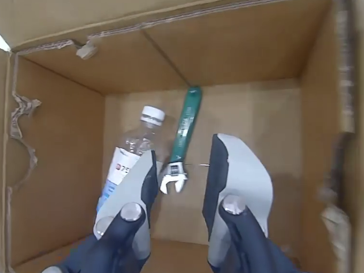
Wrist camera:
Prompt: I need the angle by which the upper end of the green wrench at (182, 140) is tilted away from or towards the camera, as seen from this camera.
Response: 1° away

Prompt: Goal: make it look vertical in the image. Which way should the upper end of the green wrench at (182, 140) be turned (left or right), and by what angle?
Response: turn it 14° left

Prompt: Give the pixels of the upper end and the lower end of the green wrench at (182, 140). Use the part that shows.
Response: (195, 86) and (169, 194)

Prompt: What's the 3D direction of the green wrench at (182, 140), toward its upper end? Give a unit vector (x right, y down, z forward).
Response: [0.24, -0.97, 0.03]

